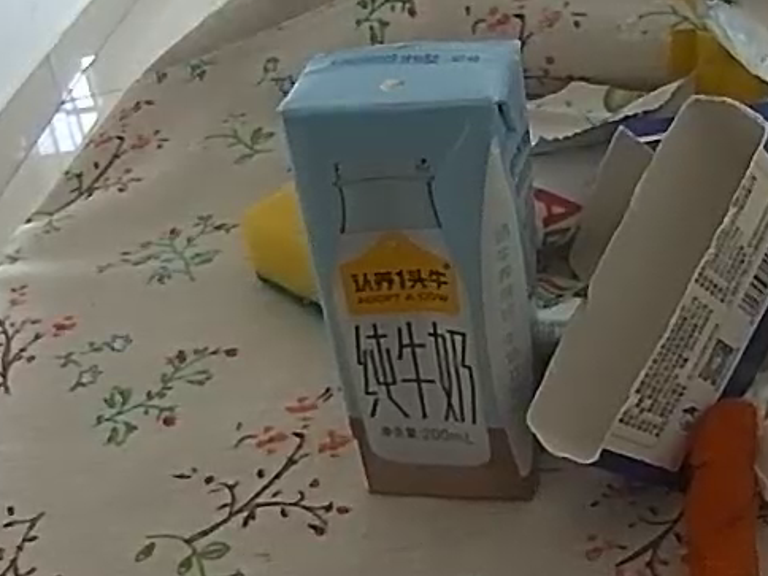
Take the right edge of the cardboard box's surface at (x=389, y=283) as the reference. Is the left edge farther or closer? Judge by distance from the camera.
Farther
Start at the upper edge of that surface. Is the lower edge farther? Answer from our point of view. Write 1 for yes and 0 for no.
1
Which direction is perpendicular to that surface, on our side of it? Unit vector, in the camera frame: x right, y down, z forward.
(-0.21, 0.59, -0.78)
